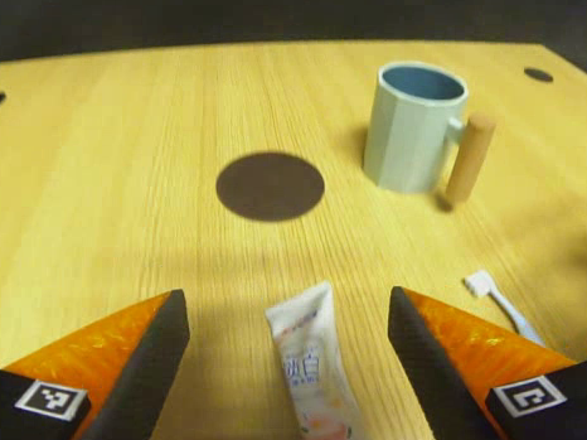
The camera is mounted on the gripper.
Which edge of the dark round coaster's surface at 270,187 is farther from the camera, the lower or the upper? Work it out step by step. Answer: Normal (right, down, forward): x=0.06, y=-0.63, z=-0.77
Result: the upper edge
